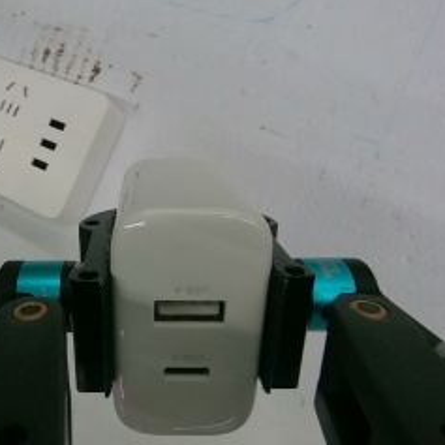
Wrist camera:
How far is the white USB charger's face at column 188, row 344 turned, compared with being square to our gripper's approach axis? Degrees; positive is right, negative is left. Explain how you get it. Normal (right, down, forward): (0.19, 0.30, -0.93)
Fingers: (-0.21, -0.32, 0.93)
Result: -1
